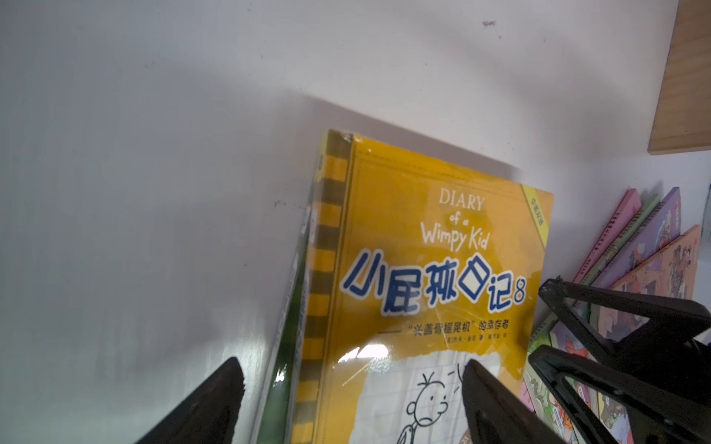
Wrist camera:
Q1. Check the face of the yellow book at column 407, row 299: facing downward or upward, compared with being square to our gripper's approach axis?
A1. Upward

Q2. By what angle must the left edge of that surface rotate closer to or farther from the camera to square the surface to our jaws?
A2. Turn it 24° farther from the camera

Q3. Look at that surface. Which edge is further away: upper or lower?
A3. The lower edge

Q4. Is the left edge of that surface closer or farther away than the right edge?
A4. Closer

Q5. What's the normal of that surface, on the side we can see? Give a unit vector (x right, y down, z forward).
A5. x=0.41, y=0.07, z=-0.91

